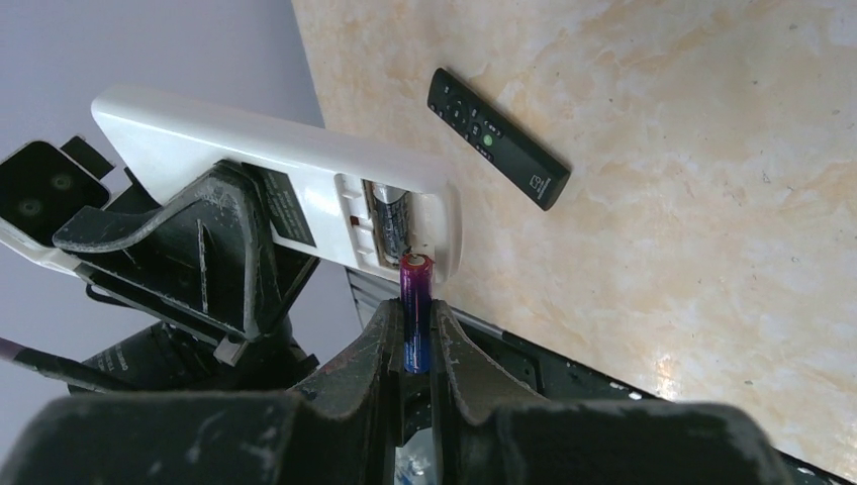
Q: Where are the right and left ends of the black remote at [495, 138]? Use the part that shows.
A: [562, 194] and [427, 82]
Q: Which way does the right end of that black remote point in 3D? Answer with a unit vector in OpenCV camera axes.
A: [0.61, 0.67, -0.43]
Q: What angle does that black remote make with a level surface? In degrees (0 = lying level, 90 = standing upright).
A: 0 degrees.
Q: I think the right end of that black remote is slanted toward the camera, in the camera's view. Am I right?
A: Yes.
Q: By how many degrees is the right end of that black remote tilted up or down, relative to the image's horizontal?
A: 40 degrees down.
